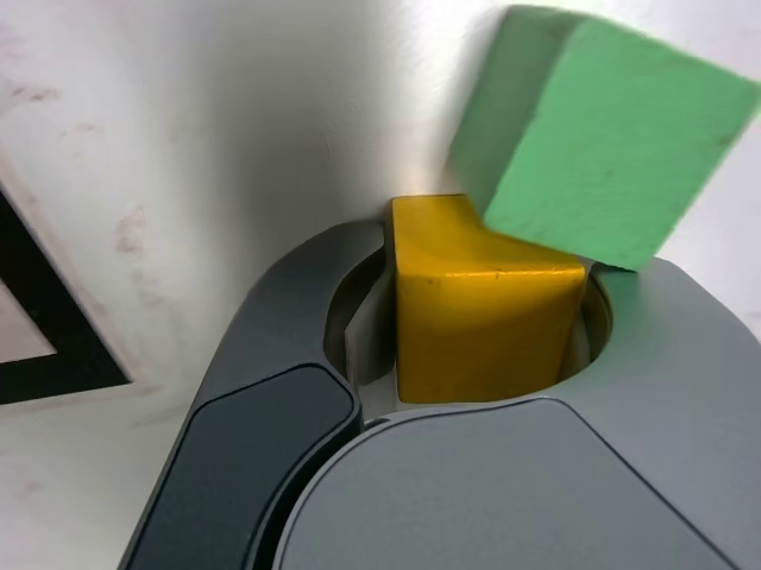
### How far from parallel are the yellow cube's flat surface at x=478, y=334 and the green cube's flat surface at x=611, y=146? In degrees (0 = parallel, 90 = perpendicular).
6°

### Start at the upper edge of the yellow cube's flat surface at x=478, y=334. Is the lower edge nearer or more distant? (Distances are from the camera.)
More distant

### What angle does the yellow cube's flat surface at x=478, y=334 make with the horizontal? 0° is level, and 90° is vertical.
5°

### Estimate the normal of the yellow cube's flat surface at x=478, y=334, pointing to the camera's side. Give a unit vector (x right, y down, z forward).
x=-0.03, y=0.53, z=-0.85

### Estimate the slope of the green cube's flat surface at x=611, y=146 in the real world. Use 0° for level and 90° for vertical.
9°

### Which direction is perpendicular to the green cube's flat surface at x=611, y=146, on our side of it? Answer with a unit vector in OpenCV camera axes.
x=-0.01, y=0.43, z=-0.90

